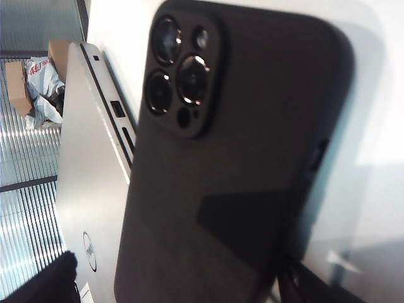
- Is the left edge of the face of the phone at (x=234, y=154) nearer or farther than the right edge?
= Farther.
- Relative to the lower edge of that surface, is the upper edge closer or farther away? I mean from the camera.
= Closer.
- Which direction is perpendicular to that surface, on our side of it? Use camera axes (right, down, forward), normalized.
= x=-0.69, y=0.15, z=-0.70
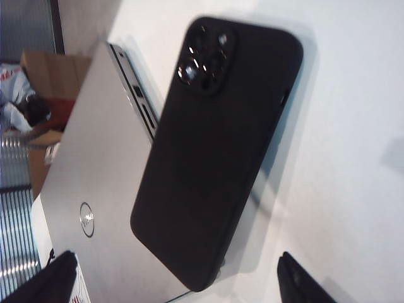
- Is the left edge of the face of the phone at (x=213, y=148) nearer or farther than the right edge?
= Farther.
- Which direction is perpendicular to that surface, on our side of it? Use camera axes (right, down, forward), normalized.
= x=-0.61, y=0.01, z=-0.79
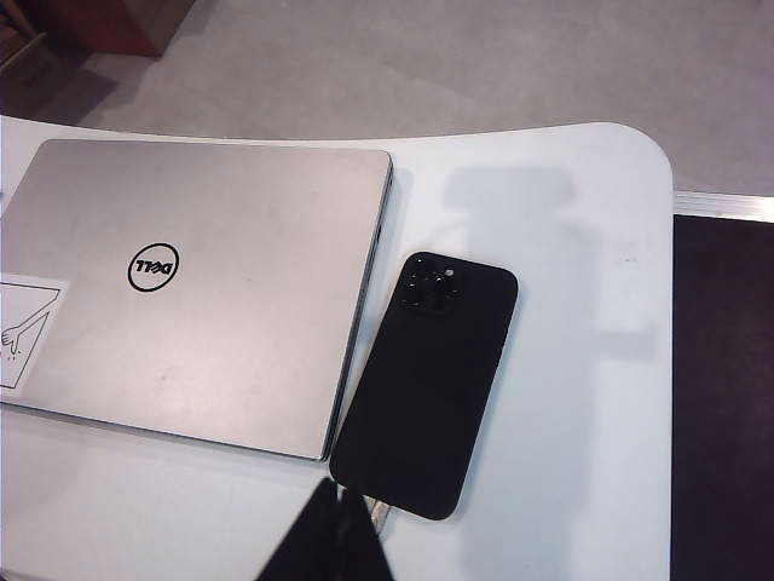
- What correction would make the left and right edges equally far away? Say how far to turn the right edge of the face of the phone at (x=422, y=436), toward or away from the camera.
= Turn it 6° away from the camera.
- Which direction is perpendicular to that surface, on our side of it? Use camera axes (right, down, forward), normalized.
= x=-0.17, y=-0.33, z=-0.93
